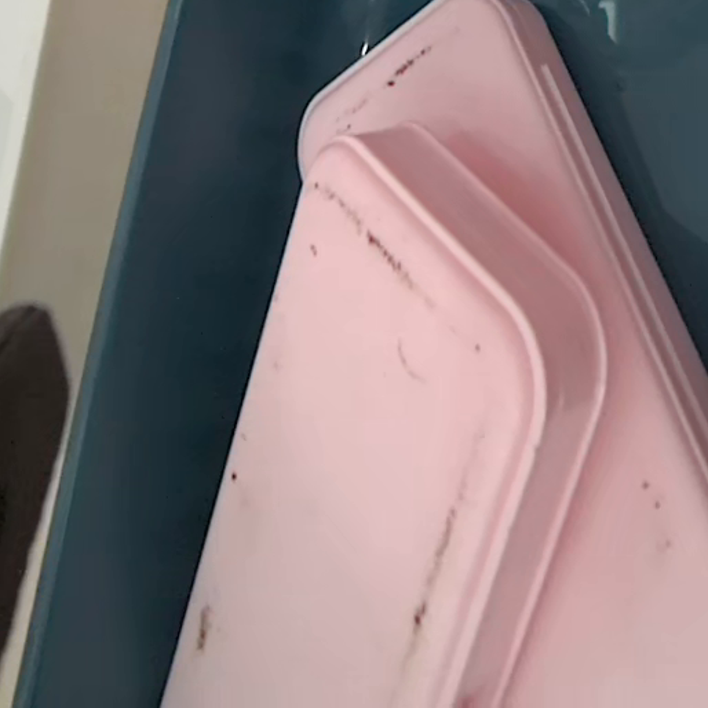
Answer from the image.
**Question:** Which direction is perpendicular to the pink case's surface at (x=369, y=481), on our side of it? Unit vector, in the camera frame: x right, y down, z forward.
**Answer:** x=-0.77, y=0.21, z=-0.60

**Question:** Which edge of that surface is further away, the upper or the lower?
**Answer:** lower

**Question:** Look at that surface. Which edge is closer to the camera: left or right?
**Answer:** right

